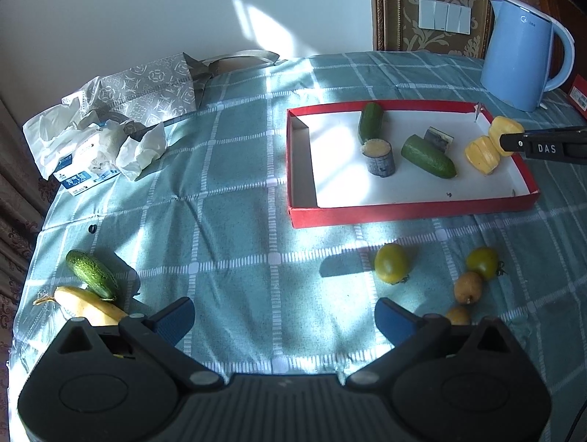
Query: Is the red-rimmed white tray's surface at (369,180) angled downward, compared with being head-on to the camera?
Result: no
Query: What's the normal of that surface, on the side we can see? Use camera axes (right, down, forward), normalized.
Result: x=-0.13, y=-0.55, z=-0.83
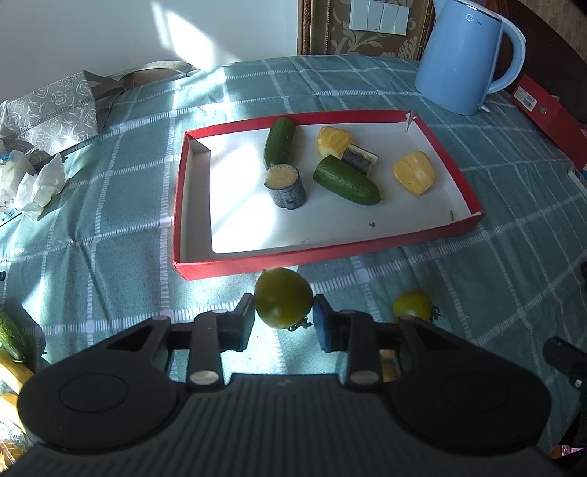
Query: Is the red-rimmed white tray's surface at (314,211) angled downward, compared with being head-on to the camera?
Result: no
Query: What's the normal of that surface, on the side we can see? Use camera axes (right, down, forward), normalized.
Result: x=0.03, y=-0.51, z=-0.86
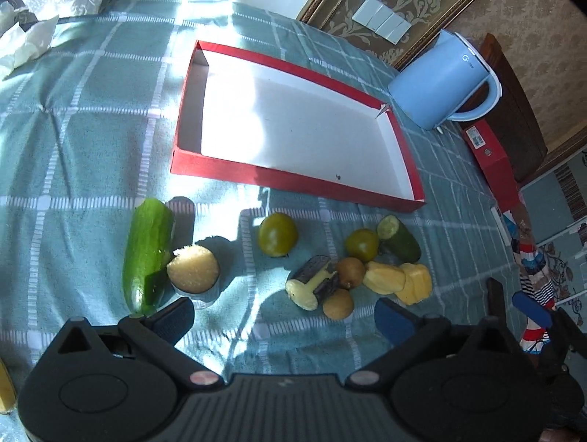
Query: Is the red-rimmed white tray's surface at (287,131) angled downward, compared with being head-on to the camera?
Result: no
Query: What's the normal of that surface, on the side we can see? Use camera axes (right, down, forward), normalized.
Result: x=0.48, y=-0.39, z=-0.79
